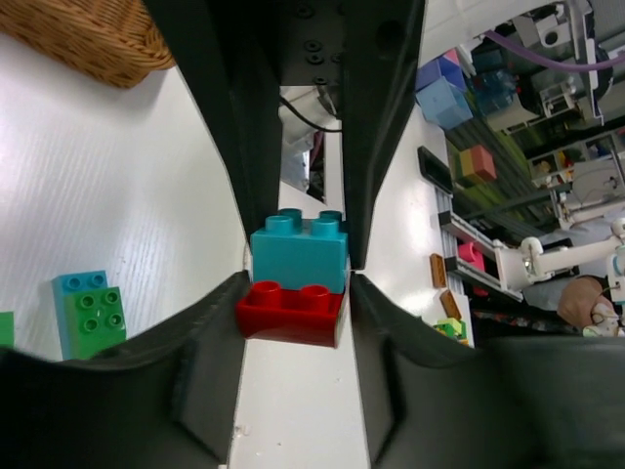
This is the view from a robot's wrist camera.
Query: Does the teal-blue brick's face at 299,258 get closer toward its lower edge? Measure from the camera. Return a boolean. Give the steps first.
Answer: Normal (right, down, forward): [-0.17, 0.22, -0.96]
Result: false
